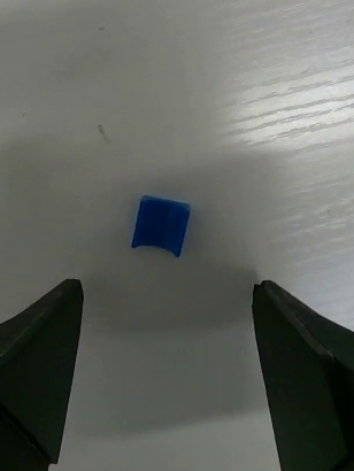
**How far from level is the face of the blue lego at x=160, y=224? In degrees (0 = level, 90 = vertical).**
1 degree

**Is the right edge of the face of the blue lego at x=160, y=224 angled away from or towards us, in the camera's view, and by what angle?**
4 degrees towards us

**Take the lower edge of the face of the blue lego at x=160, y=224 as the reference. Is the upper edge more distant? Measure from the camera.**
No

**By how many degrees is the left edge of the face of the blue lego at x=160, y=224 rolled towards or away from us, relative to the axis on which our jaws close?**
2 degrees away from us

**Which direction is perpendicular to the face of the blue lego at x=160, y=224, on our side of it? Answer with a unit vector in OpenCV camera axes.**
(-0.03, 0.26, -0.96)

